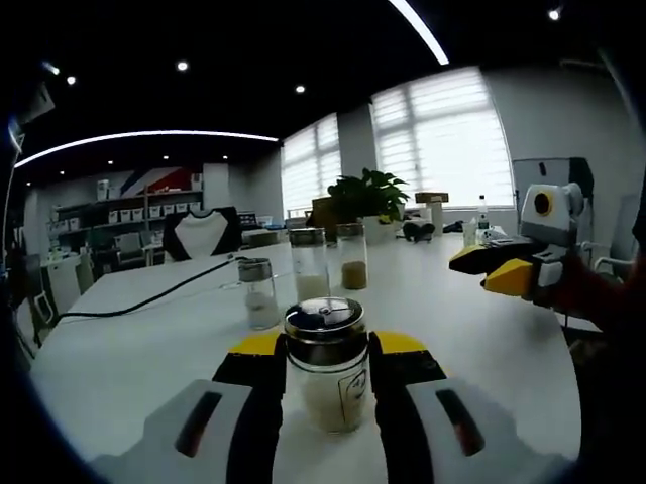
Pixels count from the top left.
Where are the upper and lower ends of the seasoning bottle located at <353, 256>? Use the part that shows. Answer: <350, 223> and <356, 289>
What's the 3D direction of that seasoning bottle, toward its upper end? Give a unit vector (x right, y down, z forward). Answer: x=-0.12, y=-0.99, z=-0.11
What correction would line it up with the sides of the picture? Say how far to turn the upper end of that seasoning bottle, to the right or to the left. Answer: Turn it right by 6°.
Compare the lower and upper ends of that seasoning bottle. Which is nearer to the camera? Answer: Upper.
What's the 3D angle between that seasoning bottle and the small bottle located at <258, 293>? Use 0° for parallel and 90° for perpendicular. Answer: 2°.
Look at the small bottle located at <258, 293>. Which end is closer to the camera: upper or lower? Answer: Upper.
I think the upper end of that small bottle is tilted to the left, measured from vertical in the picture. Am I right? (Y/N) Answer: Y
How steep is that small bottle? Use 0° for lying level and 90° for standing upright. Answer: 86°.
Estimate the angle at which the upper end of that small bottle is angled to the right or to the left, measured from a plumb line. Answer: Left by 2°.
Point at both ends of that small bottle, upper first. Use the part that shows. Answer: <252, 258> and <266, 328>
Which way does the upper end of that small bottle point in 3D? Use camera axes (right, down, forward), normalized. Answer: x=-0.13, y=-0.99, z=-0.08
